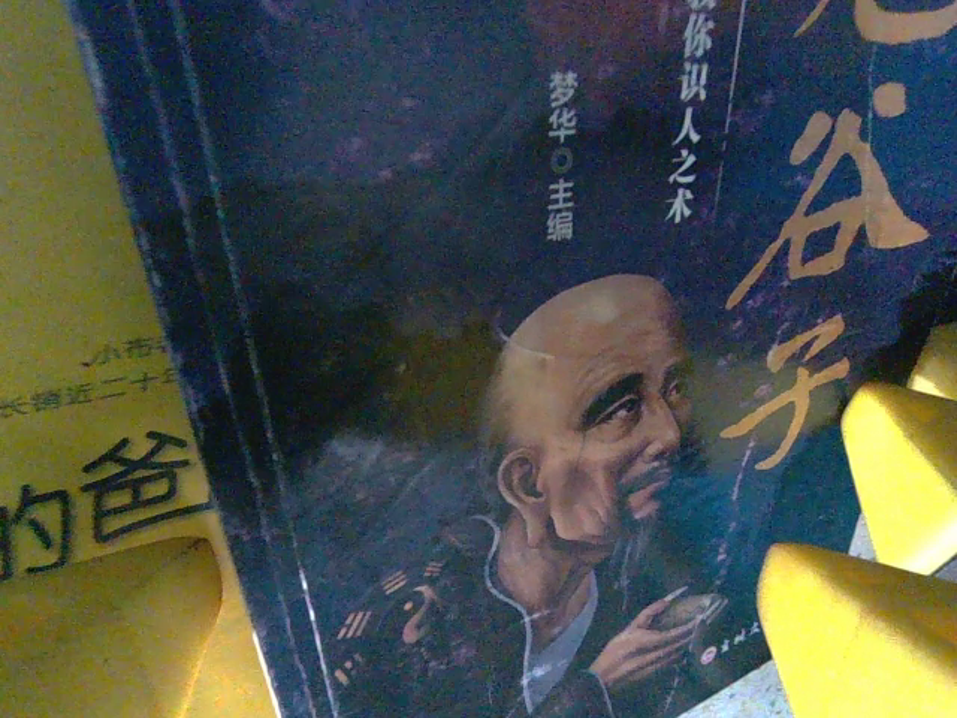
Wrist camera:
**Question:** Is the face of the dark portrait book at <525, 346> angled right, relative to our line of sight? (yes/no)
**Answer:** yes

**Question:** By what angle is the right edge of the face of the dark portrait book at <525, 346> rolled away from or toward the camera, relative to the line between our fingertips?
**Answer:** 24° away

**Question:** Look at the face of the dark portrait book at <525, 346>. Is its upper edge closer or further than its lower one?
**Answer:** closer

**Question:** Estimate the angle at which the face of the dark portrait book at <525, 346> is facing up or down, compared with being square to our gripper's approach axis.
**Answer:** 3° up

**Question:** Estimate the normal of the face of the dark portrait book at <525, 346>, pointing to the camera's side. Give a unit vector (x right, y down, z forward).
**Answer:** x=0.40, y=0.38, z=-0.84

